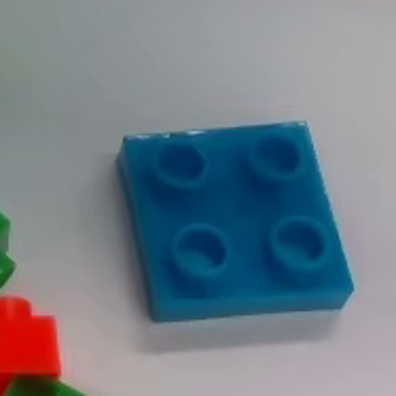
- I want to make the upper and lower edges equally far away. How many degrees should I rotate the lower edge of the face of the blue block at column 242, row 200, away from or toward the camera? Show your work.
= Normal (right, down, forward): [0.10, -0.36, -0.93]
Result: Turn it away from the camera by 21°.
